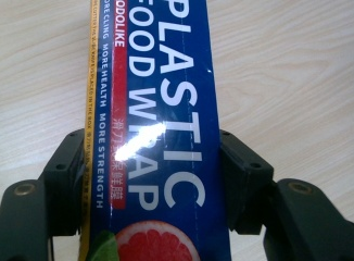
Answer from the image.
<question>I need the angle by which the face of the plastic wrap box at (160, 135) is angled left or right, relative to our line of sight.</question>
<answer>right by 17°</answer>
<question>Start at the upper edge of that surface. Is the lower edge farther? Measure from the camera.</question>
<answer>nope</answer>
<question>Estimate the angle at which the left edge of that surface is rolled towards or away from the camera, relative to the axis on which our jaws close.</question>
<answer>towards the camera by 8°</answer>
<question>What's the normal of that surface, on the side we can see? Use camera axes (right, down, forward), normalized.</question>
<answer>[0.34, -0.29, -0.89]</answer>
